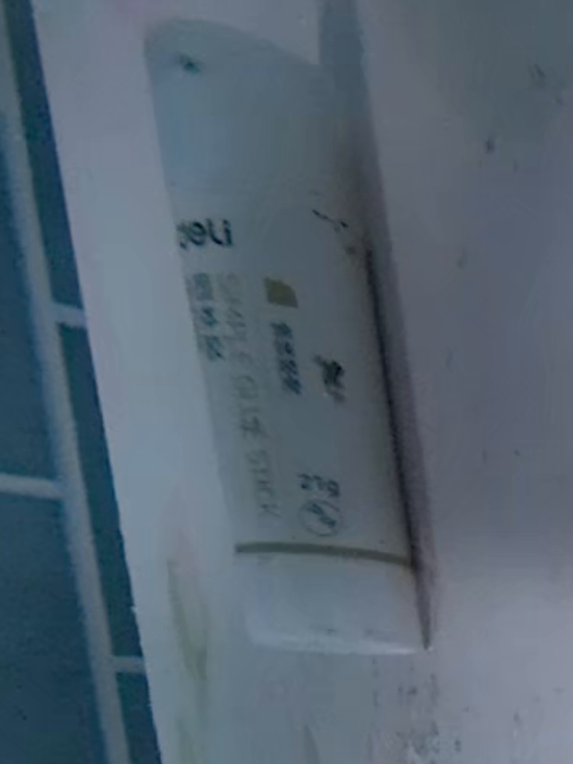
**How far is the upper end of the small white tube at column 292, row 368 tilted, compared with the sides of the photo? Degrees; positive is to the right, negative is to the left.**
-10

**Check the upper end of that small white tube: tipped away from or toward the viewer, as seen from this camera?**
Away

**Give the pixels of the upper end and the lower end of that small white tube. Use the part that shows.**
column 234, row 30 and column 340, row 652

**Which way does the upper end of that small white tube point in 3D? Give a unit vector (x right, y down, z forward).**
x=0.01, y=-0.97, z=0.23

